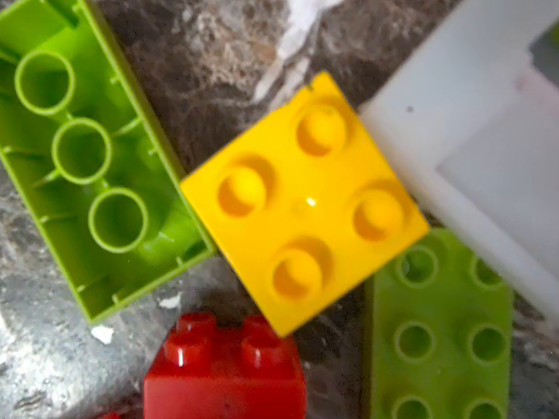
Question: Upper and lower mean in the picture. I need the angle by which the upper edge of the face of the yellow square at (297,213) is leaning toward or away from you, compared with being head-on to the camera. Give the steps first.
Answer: Normal (right, down, forward): x=0.06, y=0.03, z=-1.00
Result: 2° toward me

